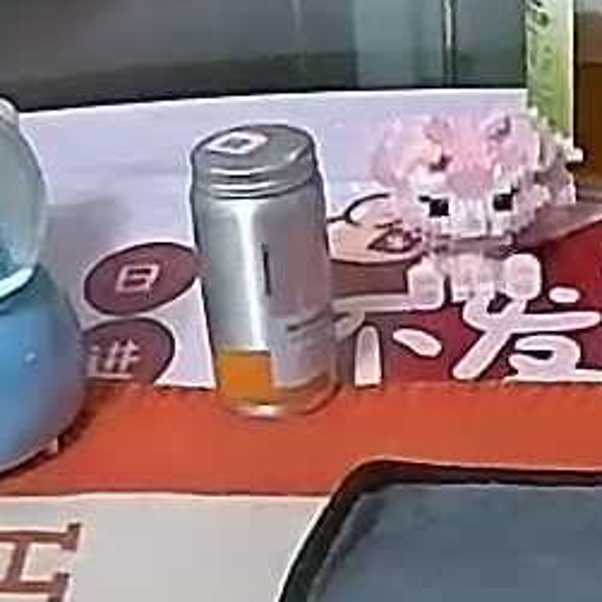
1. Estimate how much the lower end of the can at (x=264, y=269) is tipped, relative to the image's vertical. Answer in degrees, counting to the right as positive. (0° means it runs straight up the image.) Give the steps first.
Ends: lower (x=278, y=416); upper (x=252, y=122)
Result: 5
